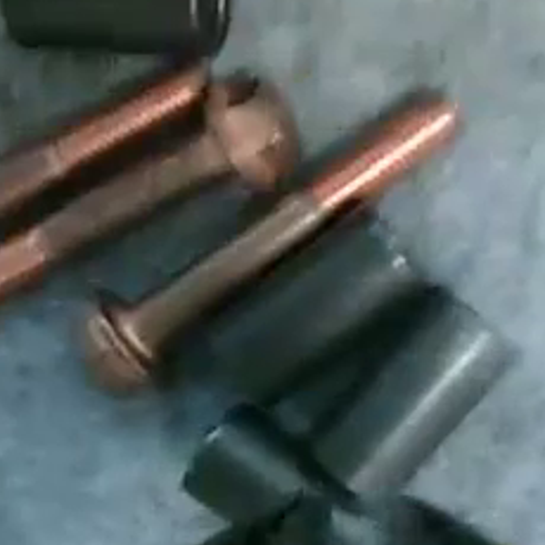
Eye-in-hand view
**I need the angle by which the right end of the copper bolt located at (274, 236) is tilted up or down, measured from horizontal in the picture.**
36 degrees up.

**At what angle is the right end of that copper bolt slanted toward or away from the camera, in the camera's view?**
4 degrees toward.

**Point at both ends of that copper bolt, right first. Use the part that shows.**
(454, 106) and (89, 369)

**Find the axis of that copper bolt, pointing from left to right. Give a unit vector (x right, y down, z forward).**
(0.81, -0.59, -0.09)

